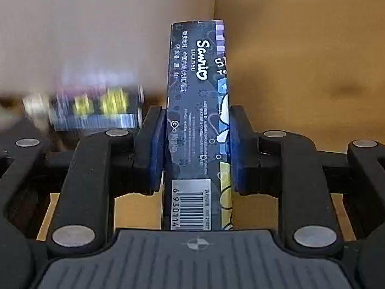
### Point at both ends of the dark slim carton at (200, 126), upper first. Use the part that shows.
(201, 20) and (198, 231)

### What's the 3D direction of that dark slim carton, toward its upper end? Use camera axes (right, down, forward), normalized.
[0.02, -0.89, 0.46]

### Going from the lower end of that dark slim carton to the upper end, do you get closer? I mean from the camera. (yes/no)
no

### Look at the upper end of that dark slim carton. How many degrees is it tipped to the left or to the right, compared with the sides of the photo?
1 deg right

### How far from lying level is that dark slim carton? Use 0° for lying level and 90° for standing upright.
5 deg

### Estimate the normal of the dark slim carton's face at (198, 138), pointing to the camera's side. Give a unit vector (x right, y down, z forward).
[-0.05, -0.46, -0.89]

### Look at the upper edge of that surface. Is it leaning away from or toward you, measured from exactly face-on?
away

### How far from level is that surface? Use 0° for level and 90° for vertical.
5 deg

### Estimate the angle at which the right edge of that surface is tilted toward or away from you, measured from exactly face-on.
3 deg toward

